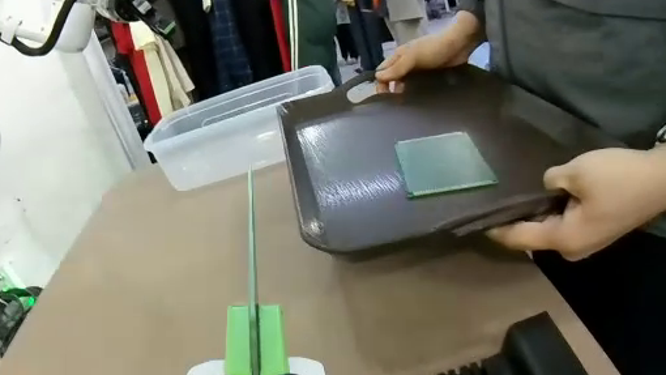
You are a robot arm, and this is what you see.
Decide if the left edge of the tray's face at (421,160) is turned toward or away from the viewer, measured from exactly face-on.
Away from the viewer
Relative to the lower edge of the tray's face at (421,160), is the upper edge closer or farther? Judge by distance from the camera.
Farther
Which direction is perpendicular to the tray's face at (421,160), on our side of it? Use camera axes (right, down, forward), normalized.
x=-0.25, y=-0.84, z=-0.48
